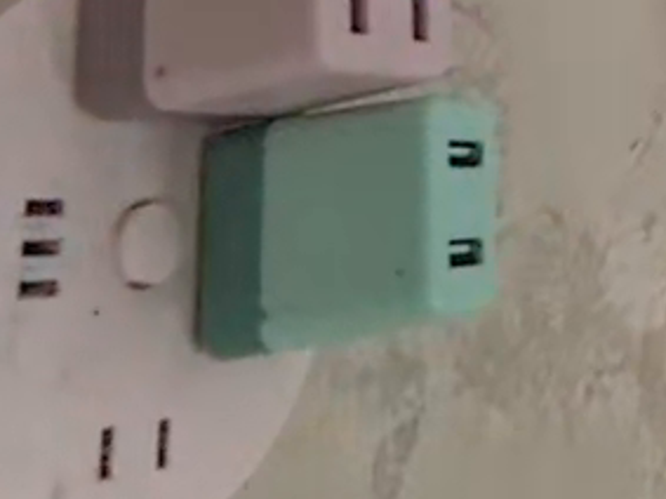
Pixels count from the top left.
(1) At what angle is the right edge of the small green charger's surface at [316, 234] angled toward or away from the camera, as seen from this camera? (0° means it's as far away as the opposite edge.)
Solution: Toward by 33 degrees
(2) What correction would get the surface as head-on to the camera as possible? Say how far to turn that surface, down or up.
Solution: Turn it up by 1 degree
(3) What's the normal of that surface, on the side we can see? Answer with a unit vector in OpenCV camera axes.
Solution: [-0.54, 0.02, -0.84]
